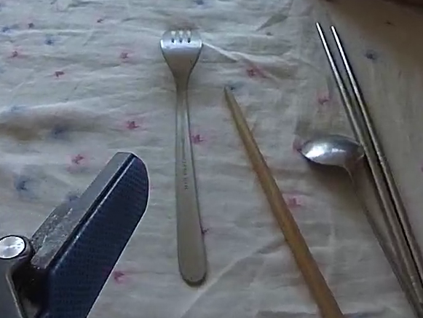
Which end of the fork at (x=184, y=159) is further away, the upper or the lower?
the upper end
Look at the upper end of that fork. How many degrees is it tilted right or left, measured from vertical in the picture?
3 degrees left
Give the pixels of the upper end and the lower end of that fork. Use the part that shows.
(x=181, y=30) and (x=194, y=286)
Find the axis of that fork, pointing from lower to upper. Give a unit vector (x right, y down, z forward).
[-0.07, -0.83, 0.55]
